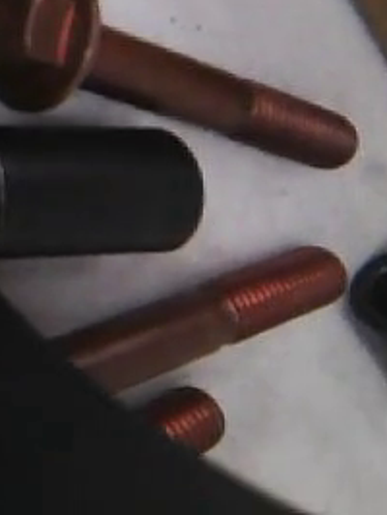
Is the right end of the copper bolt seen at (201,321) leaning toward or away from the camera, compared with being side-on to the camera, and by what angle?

41° away

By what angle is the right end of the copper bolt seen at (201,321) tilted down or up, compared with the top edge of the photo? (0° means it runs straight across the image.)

22° up

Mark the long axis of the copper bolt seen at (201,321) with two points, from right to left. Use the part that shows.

(341,263) and (70,375)

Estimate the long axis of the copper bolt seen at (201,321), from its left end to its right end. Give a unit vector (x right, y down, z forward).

(0.69, -0.30, 0.66)

